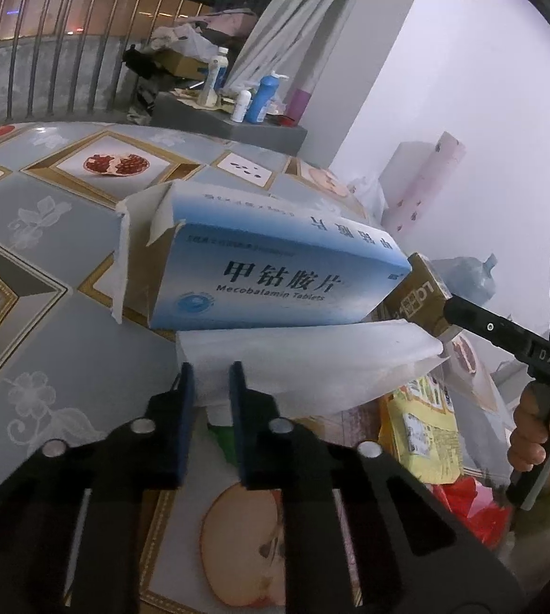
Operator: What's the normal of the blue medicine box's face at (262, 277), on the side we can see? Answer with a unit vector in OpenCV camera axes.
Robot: x=0.27, y=0.79, z=-0.55
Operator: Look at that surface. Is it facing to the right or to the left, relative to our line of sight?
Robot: Right.
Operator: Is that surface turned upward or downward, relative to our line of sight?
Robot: Down.
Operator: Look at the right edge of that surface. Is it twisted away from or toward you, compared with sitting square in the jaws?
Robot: Away.
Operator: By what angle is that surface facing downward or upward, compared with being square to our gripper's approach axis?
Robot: Down by 36 deg.
